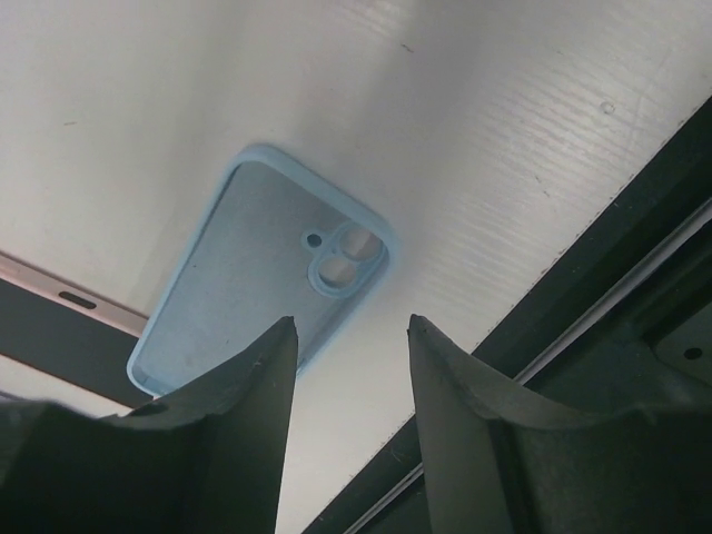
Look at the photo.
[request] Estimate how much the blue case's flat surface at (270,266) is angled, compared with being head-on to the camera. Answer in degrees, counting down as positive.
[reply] 35
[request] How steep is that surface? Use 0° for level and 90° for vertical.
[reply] 0°.
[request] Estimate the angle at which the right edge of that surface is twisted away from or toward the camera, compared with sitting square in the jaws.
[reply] 10° toward.
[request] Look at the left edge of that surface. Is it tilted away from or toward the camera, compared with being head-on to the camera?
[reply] Away.
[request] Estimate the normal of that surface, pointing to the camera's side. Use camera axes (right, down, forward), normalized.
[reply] [-0.18, 0.54, -0.82]
